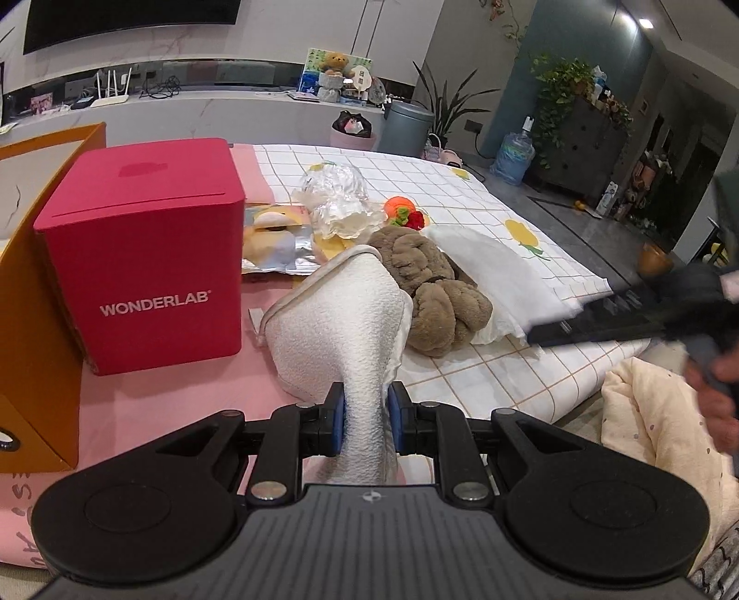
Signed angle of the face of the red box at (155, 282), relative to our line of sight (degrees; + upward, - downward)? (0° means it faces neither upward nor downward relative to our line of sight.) -39
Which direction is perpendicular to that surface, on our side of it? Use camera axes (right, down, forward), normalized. [0.45, 0.67, -0.59]
